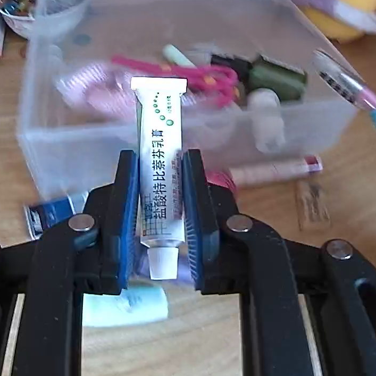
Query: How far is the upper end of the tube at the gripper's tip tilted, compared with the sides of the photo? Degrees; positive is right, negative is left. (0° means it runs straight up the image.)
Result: -1
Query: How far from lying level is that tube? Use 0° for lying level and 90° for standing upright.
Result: 30 degrees
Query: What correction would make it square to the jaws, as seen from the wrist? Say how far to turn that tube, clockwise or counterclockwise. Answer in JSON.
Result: {"turn": "clockwise", "degrees": 1}
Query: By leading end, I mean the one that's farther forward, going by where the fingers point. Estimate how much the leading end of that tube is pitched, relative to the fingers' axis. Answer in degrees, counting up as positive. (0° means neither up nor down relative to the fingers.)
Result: 56
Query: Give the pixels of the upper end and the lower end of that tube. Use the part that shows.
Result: <159, 76> and <163, 280>
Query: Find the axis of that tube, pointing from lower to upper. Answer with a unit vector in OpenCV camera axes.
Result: [-0.03, -1.00, -0.02]
